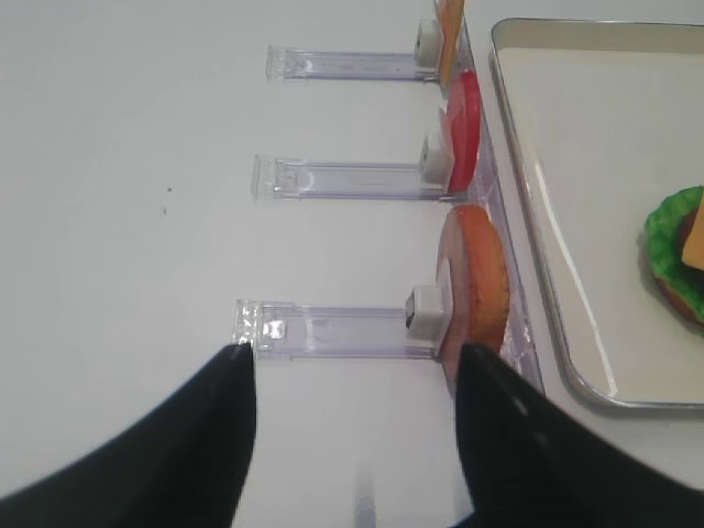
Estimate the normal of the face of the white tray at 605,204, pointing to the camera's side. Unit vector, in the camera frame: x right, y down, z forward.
[0.01, -0.53, -0.85]
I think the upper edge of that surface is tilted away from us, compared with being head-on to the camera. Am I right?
Yes
